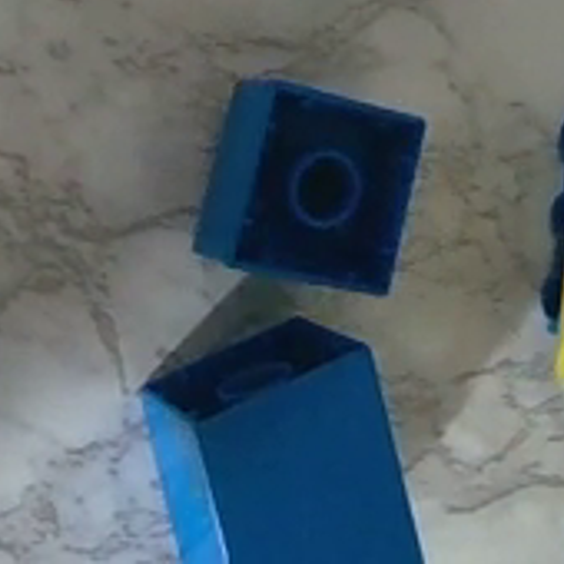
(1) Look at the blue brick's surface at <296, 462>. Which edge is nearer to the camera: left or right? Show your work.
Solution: Normal (right, down, forward): [0.36, 0.10, -0.93]
Result: The left edge.
